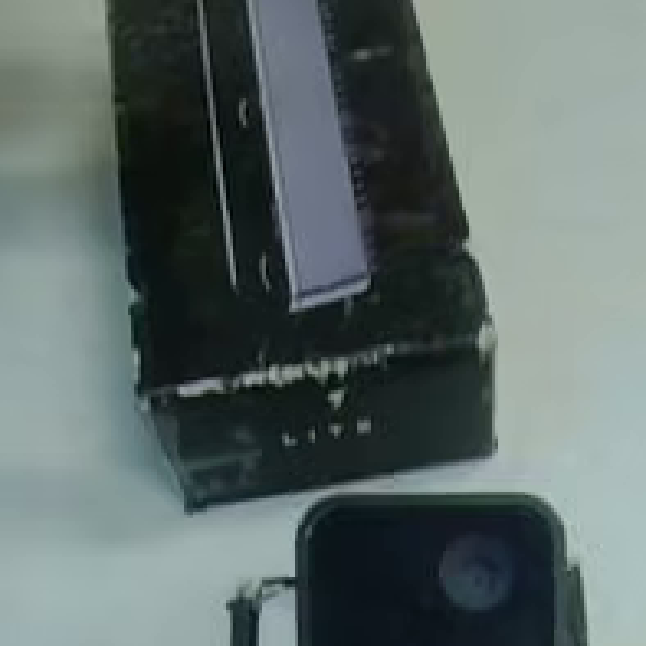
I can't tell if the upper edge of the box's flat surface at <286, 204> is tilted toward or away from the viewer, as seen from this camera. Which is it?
away

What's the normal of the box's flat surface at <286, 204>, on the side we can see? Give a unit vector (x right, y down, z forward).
x=-0.11, y=-0.72, z=-0.68

